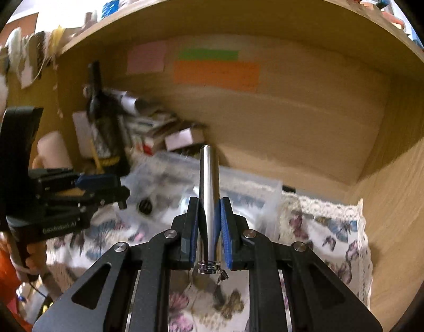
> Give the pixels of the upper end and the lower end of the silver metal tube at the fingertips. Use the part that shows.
(209,145) and (209,273)
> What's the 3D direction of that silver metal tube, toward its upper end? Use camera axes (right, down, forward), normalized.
[-0.01, -0.78, 0.62]
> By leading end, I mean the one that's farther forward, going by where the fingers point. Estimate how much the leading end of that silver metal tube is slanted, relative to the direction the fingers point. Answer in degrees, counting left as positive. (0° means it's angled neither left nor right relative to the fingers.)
0
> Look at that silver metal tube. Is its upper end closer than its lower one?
no
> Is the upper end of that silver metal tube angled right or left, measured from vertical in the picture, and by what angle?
0°
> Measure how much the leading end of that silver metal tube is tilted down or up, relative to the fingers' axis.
35° up
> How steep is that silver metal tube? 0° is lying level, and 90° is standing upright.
15°
